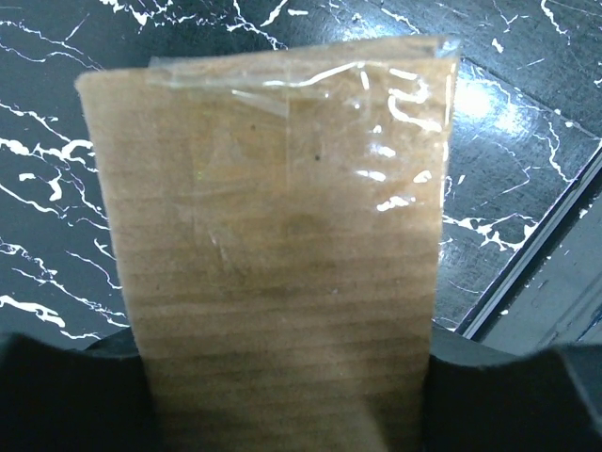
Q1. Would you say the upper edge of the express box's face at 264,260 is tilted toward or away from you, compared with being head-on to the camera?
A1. Toward

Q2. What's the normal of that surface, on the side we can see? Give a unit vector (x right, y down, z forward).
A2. (0.01, 0.26, -0.97)

